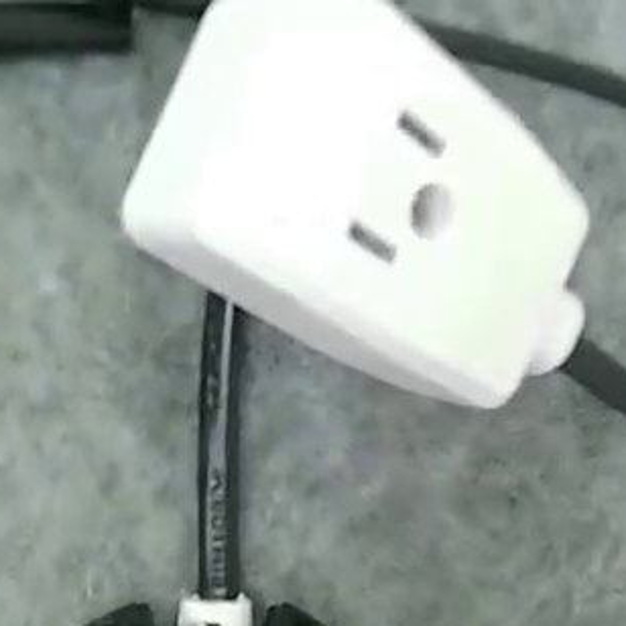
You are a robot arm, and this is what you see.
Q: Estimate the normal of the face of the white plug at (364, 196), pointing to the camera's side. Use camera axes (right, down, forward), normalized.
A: x=0.54, y=0.04, z=-0.84
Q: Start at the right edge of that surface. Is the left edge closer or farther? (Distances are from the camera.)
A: closer
